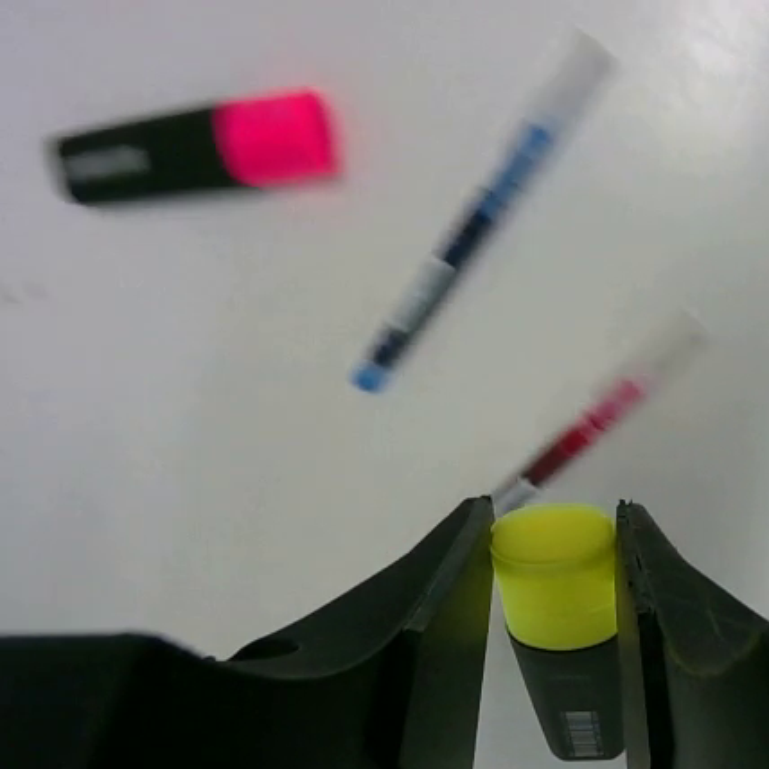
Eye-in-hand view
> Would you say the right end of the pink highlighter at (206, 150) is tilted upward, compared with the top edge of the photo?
yes
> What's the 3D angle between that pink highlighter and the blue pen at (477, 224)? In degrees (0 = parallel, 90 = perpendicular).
45 degrees
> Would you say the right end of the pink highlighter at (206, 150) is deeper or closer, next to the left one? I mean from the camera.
closer
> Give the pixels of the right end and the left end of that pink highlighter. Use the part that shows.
(334, 129) and (59, 173)
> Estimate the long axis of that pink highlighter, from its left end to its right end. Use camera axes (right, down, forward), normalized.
x=0.89, y=-0.08, z=-0.45
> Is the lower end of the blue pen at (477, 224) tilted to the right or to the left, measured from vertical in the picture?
left
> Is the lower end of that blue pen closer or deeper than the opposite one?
deeper
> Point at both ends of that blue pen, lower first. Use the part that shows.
(361, 388) and (603, 47)
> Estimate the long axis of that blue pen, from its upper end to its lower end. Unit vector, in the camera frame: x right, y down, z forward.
x=-0.52, y=0.75, z=0.39
